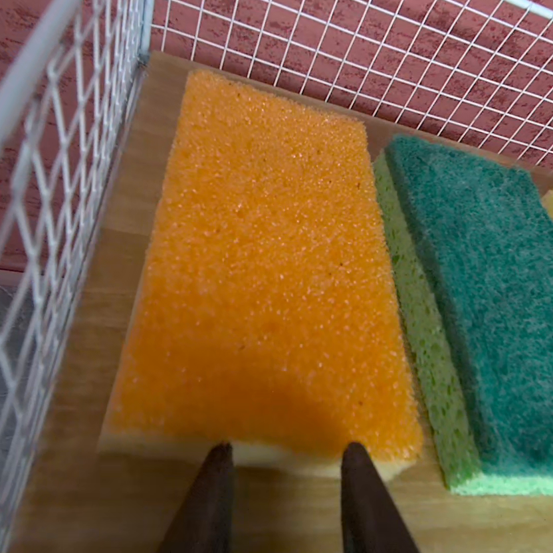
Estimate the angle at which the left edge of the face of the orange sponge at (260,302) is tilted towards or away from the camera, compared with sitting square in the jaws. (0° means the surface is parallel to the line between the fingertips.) 17 deg towards
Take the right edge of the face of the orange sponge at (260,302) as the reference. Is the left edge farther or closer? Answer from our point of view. closer
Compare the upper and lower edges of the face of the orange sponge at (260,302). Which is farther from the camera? upper
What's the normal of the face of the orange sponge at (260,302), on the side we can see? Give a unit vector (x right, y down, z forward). (0.29, -0.53, -0.80)
